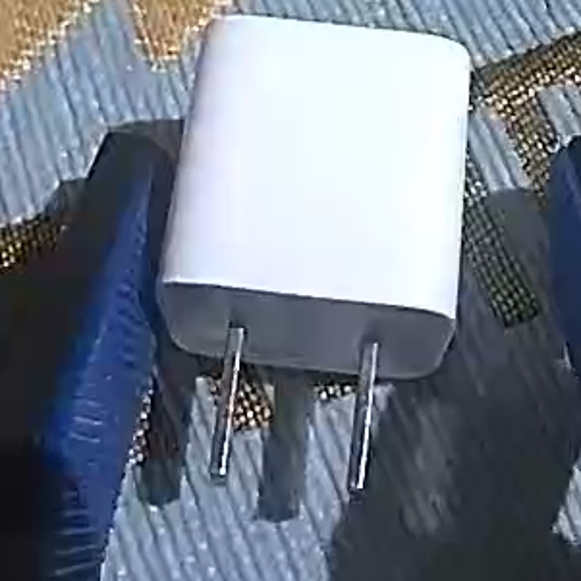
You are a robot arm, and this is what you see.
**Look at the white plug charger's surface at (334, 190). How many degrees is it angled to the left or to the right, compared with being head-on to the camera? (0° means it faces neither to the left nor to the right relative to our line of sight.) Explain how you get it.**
Normal (right, down, forward): (0.16, -0.34, -0.93)
Result: Right by 12 deg.

